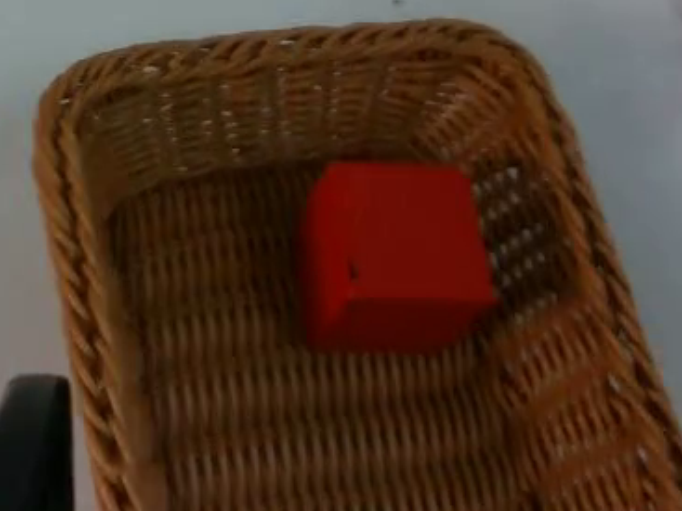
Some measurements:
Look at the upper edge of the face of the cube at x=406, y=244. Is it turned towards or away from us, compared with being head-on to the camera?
away
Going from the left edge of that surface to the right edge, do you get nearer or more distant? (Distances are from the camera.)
more distant
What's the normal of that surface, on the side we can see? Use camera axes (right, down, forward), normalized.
(0.28, -0.40, -0.87)
